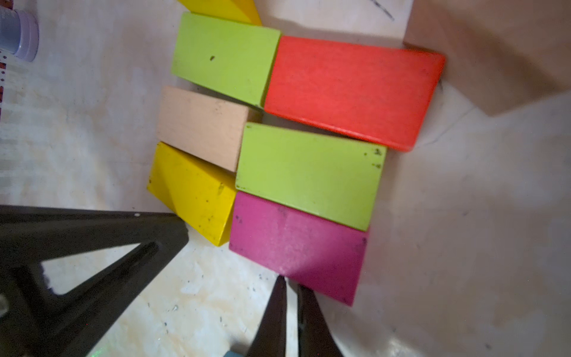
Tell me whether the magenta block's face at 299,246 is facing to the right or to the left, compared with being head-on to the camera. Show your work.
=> Normal (right, down, forward): x=-0.38, y=0.08, z=-0.92
Result: Left
